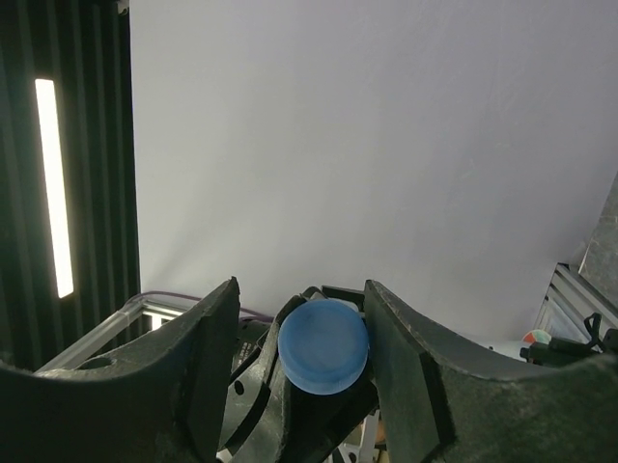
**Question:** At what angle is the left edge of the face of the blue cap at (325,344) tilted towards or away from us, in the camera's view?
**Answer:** 5 degrees away.

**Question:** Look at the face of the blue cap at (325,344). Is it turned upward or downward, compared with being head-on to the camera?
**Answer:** Up.

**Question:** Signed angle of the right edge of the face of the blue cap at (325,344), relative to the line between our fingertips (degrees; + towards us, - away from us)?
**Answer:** 7

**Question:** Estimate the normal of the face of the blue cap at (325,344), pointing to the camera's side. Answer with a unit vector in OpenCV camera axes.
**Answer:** x=-0.12, y=-0.53, z=-0.84

